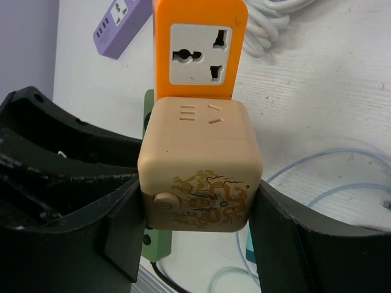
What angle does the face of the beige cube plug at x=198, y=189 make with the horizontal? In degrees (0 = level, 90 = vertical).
44°.

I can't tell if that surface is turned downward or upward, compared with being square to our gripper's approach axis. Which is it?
Upward.

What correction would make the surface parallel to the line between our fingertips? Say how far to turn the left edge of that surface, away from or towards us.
Turn it towards us by 1°.

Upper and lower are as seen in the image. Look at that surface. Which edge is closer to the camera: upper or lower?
The upper edge.

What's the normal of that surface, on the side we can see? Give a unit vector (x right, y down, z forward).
x=-0.03, y=0.51, z=-0.86

